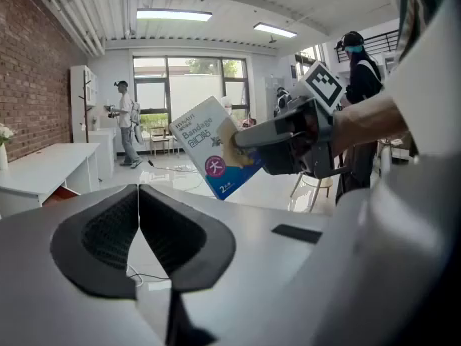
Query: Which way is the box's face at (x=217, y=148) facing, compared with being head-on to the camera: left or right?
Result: right
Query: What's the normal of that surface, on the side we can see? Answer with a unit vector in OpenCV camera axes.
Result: (0.31, 0.12, -0.94)
